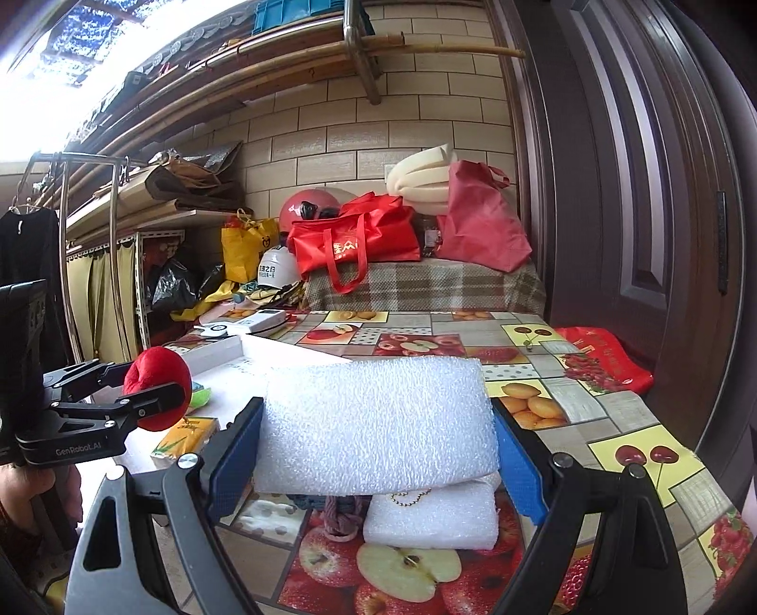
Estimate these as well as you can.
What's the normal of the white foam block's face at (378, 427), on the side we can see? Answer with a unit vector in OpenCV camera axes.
(0.00, -0.58, -0.82)

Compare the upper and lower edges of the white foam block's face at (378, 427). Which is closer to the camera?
Lower.

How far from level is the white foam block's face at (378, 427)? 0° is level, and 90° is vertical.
41 degrees.

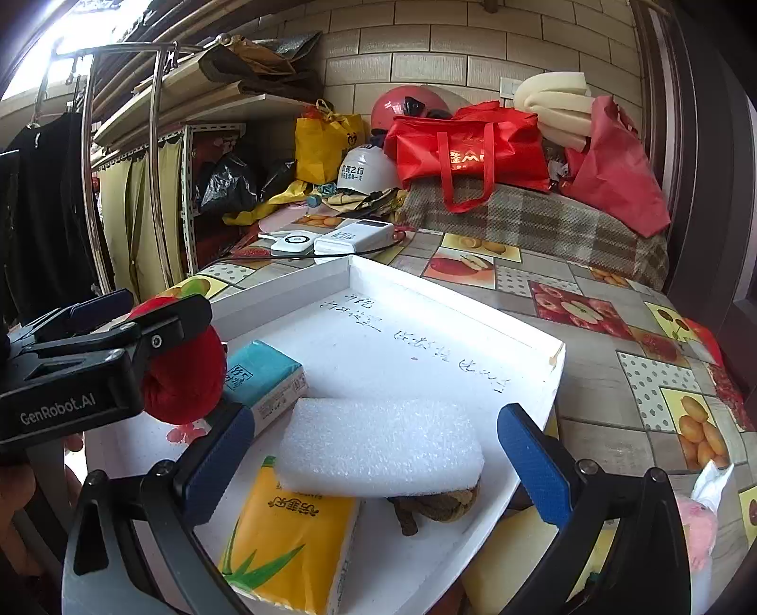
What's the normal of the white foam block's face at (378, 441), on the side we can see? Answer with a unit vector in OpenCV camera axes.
(0.05, -0.91, -0.40)

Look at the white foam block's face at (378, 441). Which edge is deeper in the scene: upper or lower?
Upper.

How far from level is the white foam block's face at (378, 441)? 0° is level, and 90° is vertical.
7 degrees.

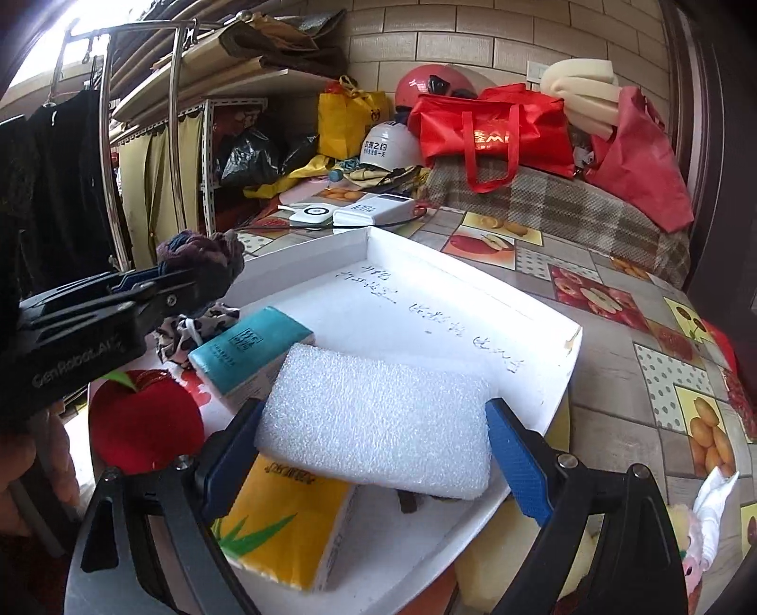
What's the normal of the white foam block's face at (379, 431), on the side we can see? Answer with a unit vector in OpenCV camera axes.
(0.04, -0.66, -0.75)

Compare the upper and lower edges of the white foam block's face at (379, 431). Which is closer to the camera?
Lower.

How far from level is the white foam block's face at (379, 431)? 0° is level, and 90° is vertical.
13 degrees.

